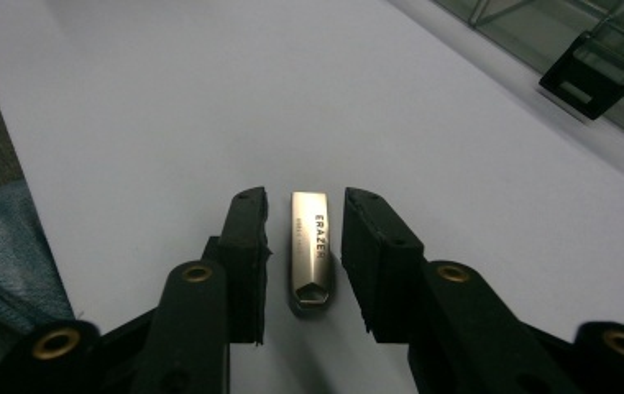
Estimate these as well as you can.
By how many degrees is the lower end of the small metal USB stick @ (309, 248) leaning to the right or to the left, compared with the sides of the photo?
0 degrees
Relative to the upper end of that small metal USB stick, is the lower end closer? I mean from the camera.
yes
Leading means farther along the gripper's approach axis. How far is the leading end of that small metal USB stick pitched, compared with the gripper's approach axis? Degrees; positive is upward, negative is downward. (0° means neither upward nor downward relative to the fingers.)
42
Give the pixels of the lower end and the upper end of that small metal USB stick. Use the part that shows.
(310, 306) and (309, 192)
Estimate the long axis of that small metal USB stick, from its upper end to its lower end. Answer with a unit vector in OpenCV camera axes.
(0.01, 0.87, -0.50)
